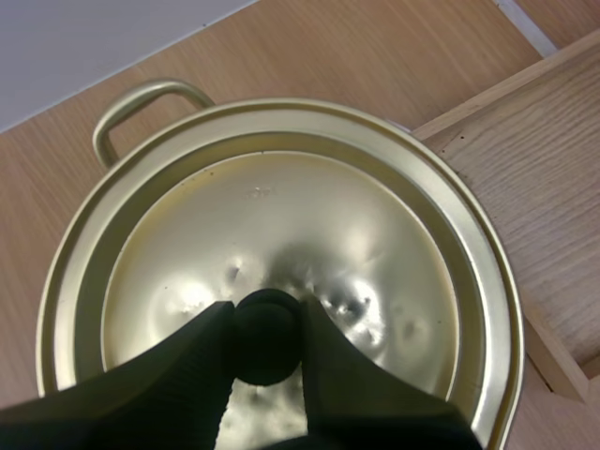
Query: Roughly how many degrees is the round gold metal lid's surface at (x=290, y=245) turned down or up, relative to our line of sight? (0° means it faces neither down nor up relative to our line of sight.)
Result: 2 degrees up
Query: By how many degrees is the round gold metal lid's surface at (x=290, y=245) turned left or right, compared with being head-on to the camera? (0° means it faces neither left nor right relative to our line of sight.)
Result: 5 degrees left
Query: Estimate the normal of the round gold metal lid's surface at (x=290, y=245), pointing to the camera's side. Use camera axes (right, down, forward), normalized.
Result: [-0.06, -0.08, -0.99]
